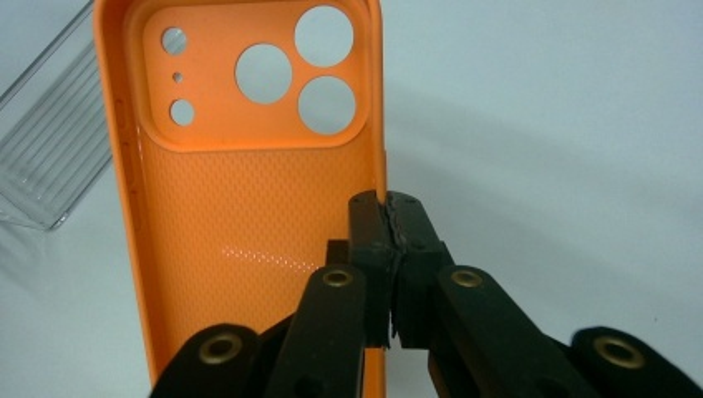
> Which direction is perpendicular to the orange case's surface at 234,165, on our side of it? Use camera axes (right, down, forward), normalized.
[-0.02, 0.18, -0.98]
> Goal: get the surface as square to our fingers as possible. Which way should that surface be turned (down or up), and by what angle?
turn it down by 7°
